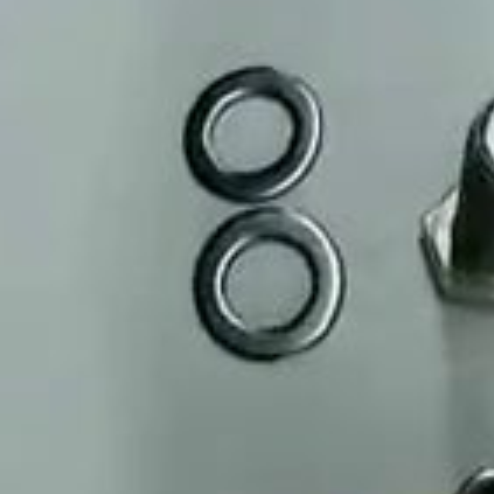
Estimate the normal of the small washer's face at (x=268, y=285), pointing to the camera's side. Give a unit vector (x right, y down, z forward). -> (-0.21, -0.27, -0.94)
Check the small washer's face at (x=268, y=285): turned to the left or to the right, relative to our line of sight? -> left
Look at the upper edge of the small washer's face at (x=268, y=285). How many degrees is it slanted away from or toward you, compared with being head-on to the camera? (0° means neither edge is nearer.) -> away by 13 degrees
